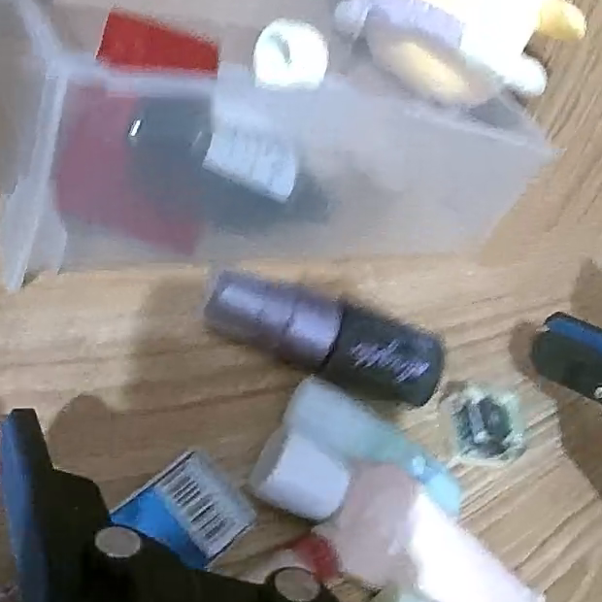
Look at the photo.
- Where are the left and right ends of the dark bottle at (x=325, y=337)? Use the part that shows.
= (x=208, y=293) and (x=439, y=383)
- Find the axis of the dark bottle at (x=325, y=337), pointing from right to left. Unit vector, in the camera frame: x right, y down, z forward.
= [-0.92, -0.33, -0.19]
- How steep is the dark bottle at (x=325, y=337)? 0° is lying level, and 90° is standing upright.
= 7 degrees.
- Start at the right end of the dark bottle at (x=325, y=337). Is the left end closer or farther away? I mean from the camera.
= Closer.
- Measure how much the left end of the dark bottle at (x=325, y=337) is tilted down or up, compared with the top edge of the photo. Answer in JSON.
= {"direction": "up", "degrees": 21}
